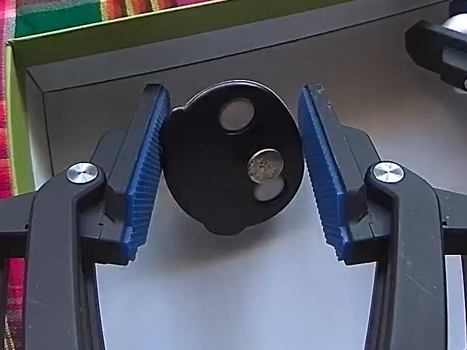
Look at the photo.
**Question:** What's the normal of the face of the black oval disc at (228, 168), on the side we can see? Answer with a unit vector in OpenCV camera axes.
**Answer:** x=0.23, y=0.37, z=-0.90

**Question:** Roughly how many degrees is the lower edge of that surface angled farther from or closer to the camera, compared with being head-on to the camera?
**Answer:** Farther by 21°

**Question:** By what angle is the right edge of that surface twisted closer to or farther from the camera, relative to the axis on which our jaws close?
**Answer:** Farther by 12°

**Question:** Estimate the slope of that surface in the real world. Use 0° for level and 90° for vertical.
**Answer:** 35°

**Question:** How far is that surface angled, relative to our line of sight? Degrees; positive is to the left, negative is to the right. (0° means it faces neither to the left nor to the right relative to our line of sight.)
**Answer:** -14

